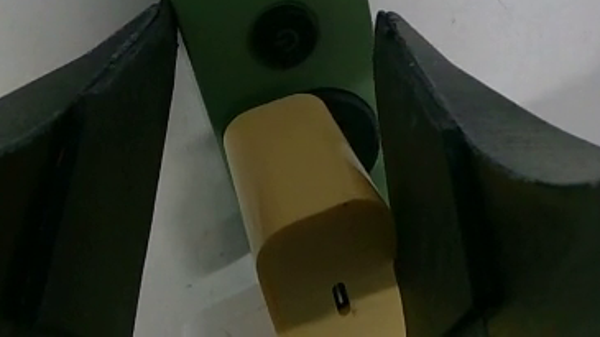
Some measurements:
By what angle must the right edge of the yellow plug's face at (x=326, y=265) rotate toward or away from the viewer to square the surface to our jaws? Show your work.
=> Normal (right, down, forward): x=0.32, y=0.48, z=-0.82
Line between the fingertips: x=1.00, y=0.01, z=-0.01
Result: Turn it 19° toward the viewer
